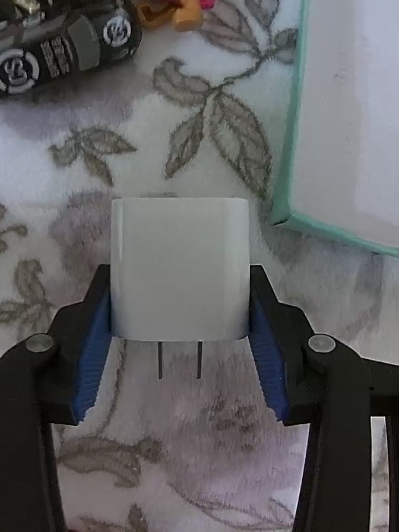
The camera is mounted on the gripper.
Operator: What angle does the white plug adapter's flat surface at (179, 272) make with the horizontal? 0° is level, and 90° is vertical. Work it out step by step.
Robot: Normal (right, down, forward): x=0.04, y=0.05, z=-1.00
Up: x=-0.03, y=0.01, z=-1.00
Result: 4 deg.
